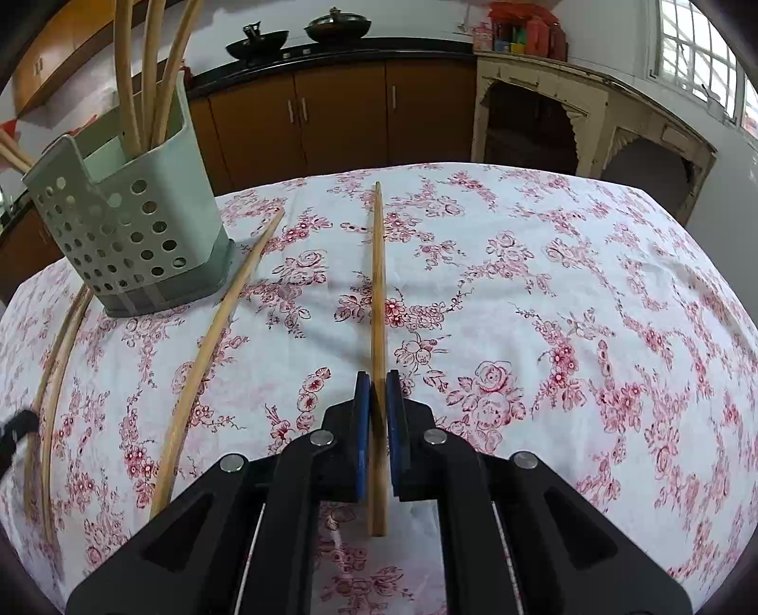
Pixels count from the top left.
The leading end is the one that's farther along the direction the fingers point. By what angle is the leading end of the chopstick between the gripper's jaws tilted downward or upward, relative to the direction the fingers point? Up by 34 degrees
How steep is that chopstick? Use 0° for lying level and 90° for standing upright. 1 degree
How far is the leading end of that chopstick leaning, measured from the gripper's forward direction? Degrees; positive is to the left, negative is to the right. 0
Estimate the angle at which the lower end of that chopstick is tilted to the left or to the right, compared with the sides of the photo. 0 degrees
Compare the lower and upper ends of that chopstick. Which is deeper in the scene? Upper
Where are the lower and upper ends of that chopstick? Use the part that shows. <379, 536> and <378, 181>
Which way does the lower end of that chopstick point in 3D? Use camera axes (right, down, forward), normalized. (0.00, 0.75, -0.66)
